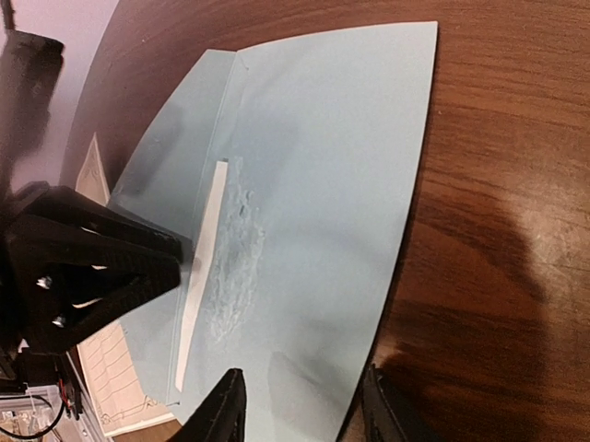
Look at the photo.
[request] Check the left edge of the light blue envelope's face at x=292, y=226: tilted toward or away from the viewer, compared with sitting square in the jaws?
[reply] Away.
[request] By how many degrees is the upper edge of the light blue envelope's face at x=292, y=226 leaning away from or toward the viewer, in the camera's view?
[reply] Away by 6 deg.
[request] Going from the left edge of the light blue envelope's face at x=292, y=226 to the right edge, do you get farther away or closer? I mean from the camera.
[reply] Closer.
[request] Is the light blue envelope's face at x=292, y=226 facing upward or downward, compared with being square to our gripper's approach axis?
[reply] Up.
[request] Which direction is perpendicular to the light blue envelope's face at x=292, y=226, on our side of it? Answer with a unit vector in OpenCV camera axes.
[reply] x=-0.59, y=-0.10, z=-0.80
